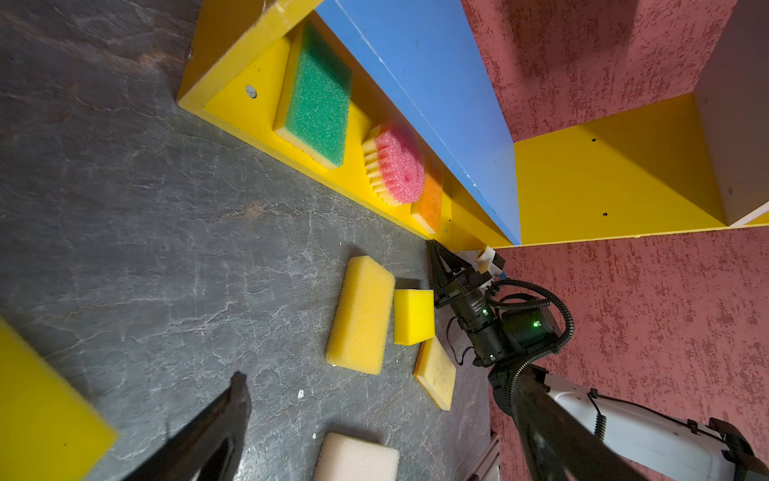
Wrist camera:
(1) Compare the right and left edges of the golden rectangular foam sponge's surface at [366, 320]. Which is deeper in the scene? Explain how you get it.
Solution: Normal (right, down, forward): [0.81, -0.11, -0.58]
Result: Right.
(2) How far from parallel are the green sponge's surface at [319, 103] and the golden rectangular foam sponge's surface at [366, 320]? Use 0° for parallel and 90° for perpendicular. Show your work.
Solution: Normal (right, down, forward): [0.82, -0.10, -0.56]
Other normal: [0.81, -0.11, -0.58]
Result: 1°.
